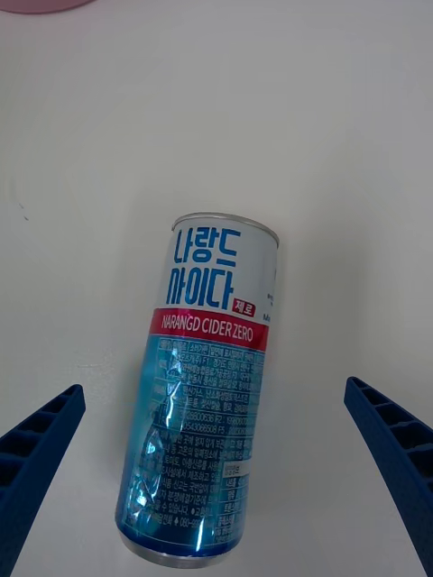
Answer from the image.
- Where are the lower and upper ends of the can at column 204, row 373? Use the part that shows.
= column 168, row 566 and column 234, row 215
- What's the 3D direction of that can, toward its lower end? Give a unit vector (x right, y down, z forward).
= [-0.18, 0.96, -0.22]
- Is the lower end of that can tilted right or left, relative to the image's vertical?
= Left.
